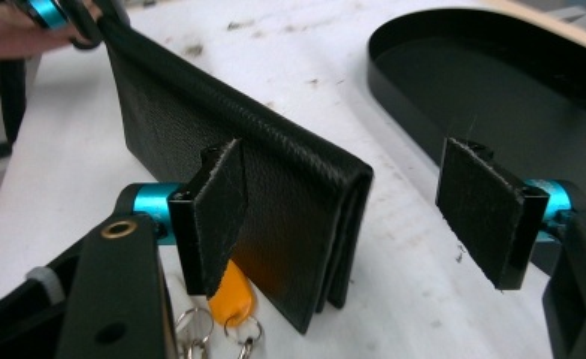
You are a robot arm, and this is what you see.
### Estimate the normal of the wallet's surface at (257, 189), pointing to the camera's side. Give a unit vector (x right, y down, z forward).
[-0.70, 0.34, -0.63]

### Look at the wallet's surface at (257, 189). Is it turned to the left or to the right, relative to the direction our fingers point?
Left.

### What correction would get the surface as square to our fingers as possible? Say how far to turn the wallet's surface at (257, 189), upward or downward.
Turn it up by 9°.

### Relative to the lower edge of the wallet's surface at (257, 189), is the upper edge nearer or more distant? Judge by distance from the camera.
Nearer.

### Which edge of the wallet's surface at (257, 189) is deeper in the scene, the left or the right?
Left.

